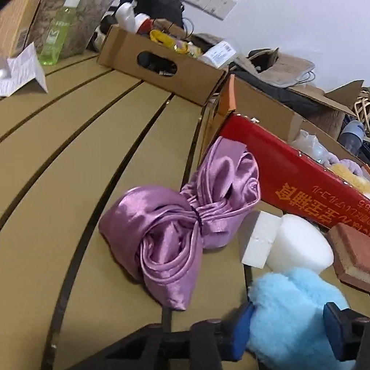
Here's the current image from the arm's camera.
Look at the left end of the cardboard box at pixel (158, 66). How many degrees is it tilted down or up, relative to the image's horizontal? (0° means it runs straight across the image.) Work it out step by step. Ends: left (102, 42); right (214, 94)
Result: up by 24°
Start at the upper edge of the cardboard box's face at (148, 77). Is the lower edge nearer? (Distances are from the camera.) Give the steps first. Normal (right, down, forward): [-0.11, 0.57, -0.81]
Result: no
